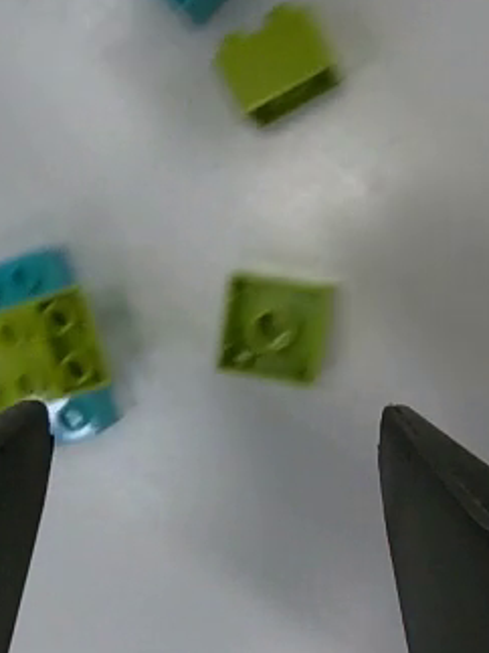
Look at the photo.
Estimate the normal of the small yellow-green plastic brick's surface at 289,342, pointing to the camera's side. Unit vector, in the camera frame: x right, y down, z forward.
[-0.16, 0.04, -0.99]
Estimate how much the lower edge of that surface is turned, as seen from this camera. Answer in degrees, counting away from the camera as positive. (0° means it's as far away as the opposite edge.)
4
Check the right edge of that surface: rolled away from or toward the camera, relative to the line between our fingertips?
Toward the camera.
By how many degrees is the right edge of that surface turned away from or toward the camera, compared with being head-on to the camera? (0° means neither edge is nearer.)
Toward the camera by 6 degrees.
